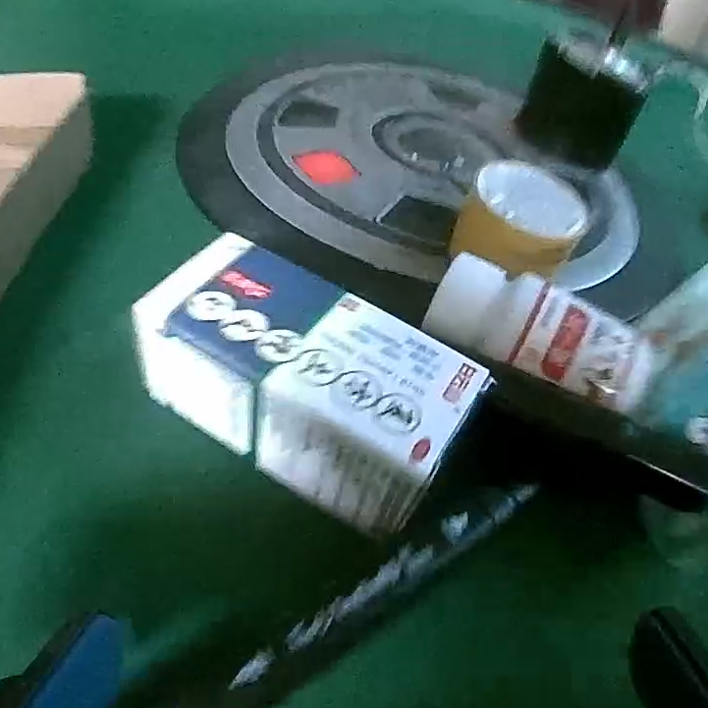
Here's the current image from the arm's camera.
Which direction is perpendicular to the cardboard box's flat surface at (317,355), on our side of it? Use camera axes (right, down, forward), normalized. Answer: x=0.15, y=-0.63, z=-0.76
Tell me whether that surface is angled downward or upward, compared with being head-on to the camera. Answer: up
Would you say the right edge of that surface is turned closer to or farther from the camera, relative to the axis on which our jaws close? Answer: farther
